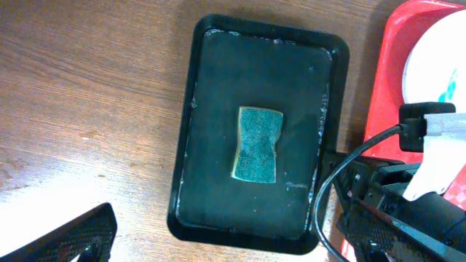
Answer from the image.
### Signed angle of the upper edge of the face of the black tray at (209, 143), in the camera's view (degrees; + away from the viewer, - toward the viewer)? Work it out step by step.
Normal (right, down, forward): (0.03, 0.03, -1.00)
Result: -5

